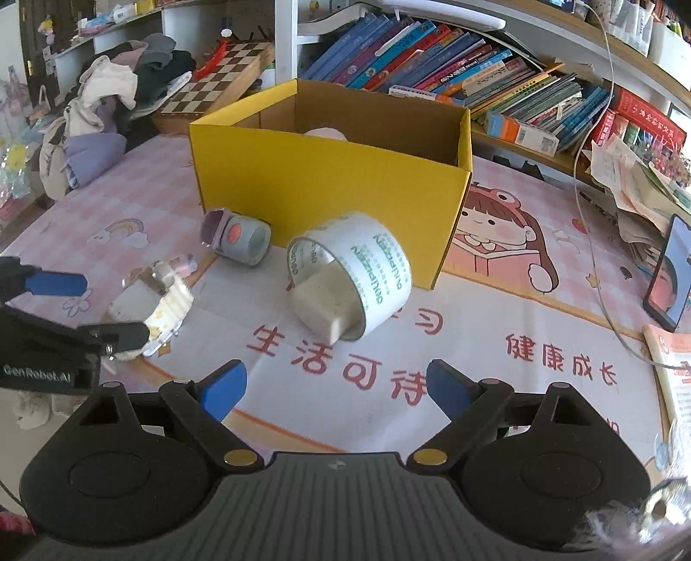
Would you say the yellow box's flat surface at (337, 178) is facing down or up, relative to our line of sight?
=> Down
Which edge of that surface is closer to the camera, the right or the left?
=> Right
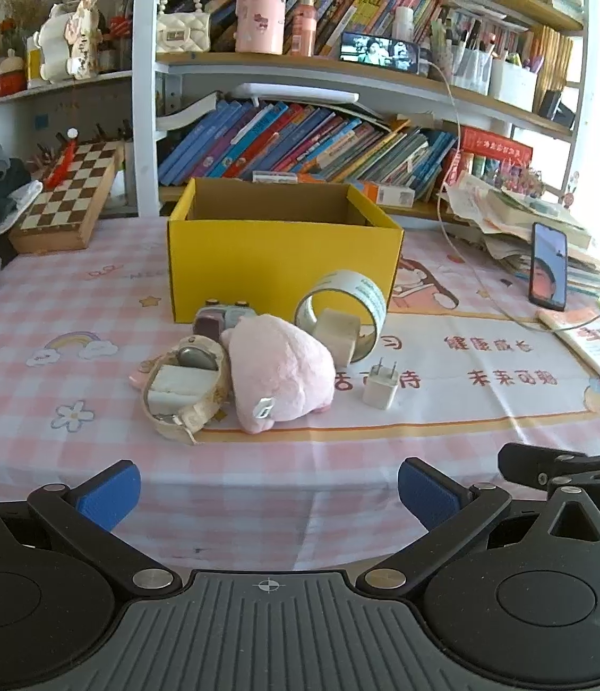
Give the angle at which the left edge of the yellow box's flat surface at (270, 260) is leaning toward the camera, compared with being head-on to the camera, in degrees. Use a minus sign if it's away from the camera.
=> 4
